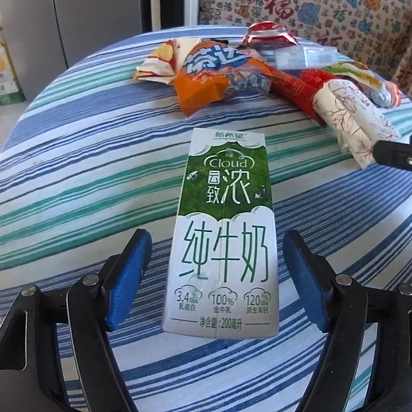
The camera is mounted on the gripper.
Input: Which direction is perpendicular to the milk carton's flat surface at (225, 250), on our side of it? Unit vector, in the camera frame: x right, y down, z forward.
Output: x=-0.04, y=-0.43, z=-0.90
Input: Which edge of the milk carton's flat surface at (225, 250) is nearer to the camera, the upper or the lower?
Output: lower
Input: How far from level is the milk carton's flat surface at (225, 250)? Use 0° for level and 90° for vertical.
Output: 6 degrees
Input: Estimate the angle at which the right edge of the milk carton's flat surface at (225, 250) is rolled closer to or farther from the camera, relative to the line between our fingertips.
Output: closer by 1 degree
